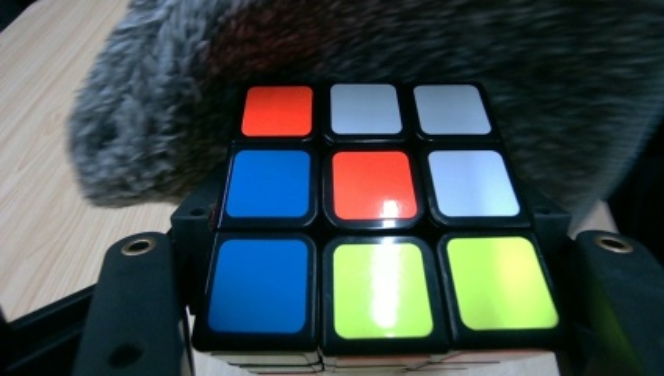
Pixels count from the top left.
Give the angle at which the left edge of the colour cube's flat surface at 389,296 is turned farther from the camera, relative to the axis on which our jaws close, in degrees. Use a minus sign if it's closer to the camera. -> 1
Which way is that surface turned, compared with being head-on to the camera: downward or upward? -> Up
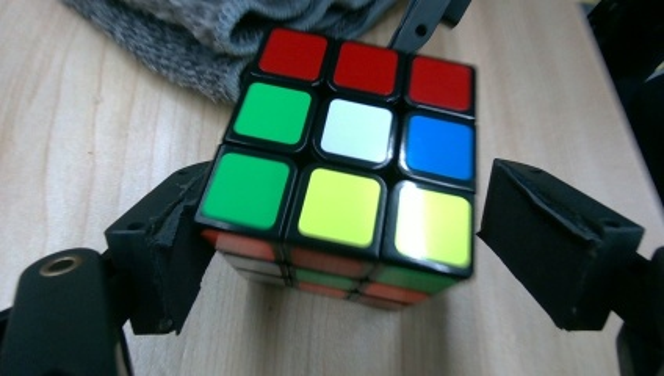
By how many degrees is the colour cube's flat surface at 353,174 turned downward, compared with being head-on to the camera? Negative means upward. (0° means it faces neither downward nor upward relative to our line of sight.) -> -26
